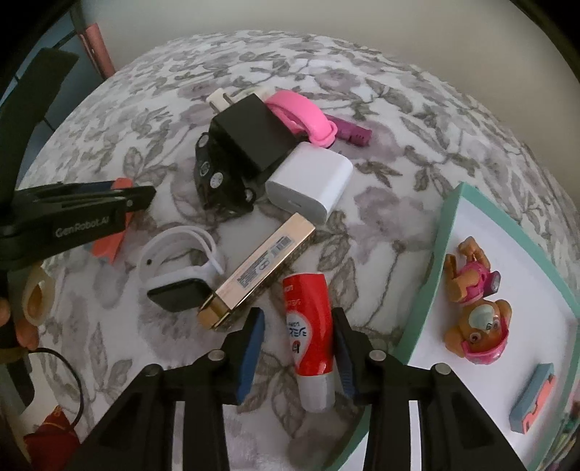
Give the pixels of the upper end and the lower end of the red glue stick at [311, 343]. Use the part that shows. [302, 273] and [320, 412]
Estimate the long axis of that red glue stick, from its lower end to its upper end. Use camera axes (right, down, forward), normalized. [-0.12, -0.96, 0.26]
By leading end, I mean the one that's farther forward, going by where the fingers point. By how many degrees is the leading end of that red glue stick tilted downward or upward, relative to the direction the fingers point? up by 65 degrees
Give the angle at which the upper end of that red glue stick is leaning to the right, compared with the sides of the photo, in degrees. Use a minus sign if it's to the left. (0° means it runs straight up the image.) -7
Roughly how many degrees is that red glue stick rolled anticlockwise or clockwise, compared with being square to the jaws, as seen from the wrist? anticlockwise by 8 degrees
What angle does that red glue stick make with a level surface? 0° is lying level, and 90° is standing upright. 8 degrees
